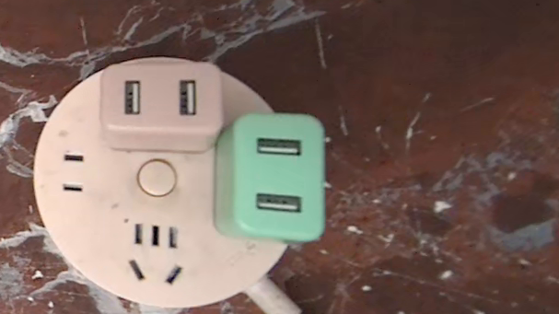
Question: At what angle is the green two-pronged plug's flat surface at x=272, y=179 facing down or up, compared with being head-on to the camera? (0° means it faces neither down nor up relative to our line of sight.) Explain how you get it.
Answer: Normal (right, down, forward): [0.20, -0.12, -0.97]
Result: Up by 5°

